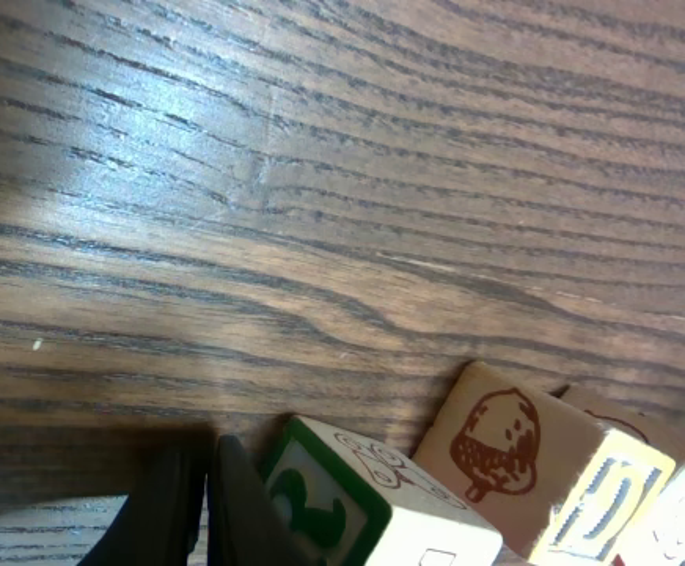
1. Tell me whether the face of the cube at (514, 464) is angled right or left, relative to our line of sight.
Left
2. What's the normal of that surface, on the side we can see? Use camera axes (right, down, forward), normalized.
x=-0.65, y=-0.35, z=-0.67
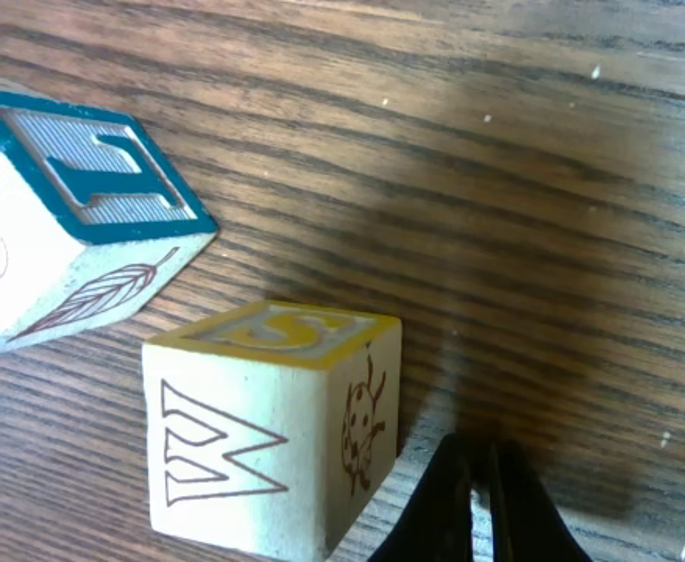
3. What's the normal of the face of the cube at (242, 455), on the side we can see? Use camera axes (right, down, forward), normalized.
x=-0.45, y=0.18, z=-0.87
